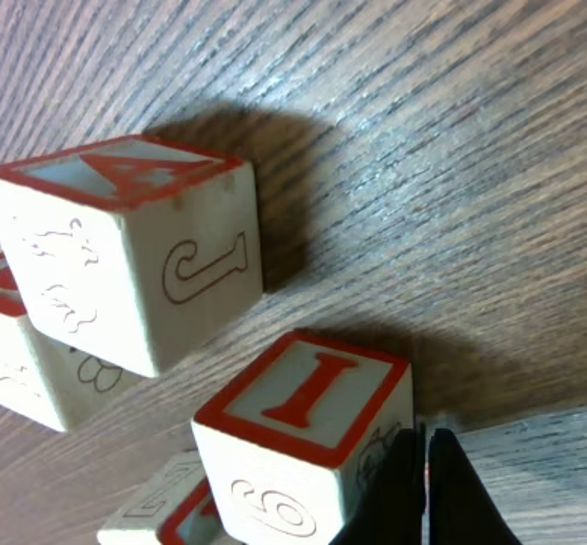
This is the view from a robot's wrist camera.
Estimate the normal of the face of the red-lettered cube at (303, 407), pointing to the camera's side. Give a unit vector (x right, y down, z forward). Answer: x=-0.11, y=-0.87, z=-0.47
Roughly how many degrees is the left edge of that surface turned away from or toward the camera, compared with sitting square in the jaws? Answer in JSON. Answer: {"direction": "toward", "degrees": 1}
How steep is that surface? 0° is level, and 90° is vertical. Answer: 89 degrees.
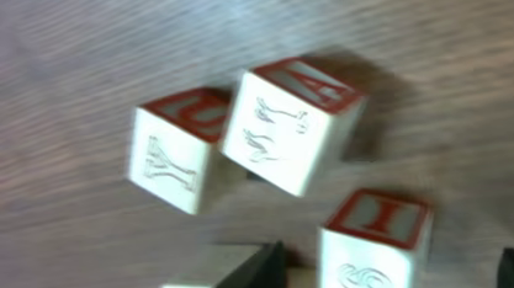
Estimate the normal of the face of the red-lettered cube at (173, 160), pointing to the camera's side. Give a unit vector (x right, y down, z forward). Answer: x=-0.54, y=0.34, z=-0.77
